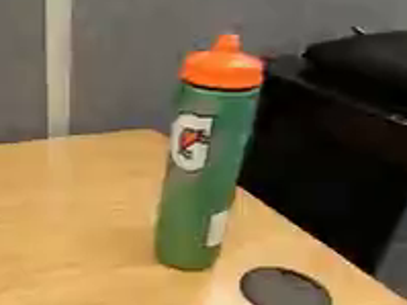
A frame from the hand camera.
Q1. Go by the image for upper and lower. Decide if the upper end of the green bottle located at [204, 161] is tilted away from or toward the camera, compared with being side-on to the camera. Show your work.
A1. Ends: upper [230, 35]; lower [182, 269]
Axis, lower to upper (right, down, forward): [0.15, -0.93, -0.34]
Result: Toward the camera.

